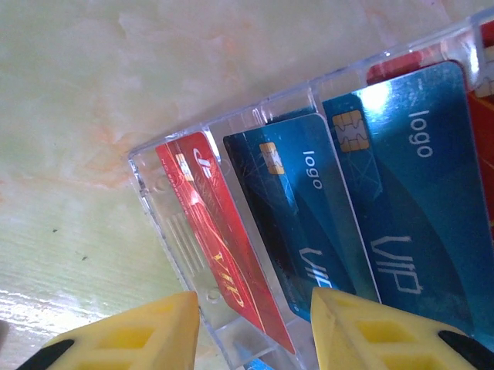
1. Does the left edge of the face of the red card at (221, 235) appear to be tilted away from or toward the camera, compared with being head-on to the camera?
away
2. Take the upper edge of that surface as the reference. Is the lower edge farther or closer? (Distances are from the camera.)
farther
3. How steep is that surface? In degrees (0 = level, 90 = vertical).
74 degrees
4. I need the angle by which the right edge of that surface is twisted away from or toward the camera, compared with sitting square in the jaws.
50 degrees toward
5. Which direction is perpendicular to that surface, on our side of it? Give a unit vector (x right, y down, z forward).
x=-0.77, y=0.43, z=-0.47
